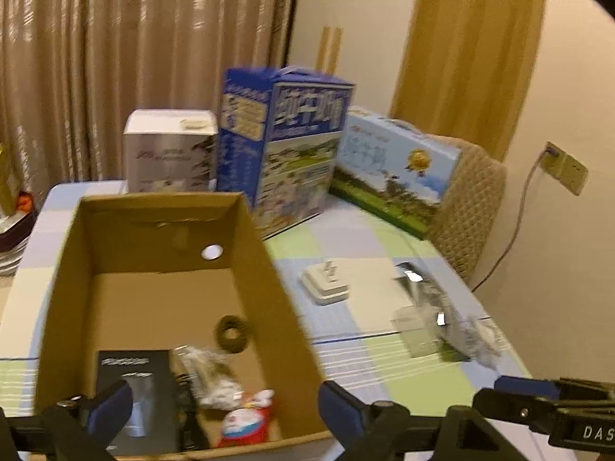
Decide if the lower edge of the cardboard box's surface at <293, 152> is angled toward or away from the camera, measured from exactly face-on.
away
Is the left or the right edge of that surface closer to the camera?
left
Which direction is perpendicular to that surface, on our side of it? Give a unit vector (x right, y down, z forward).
x=0.78, y=0.48, z=-0.41
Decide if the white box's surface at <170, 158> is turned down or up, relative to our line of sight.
down
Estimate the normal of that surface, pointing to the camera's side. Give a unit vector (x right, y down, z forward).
x=0.29, y=0.56, z=-0.77
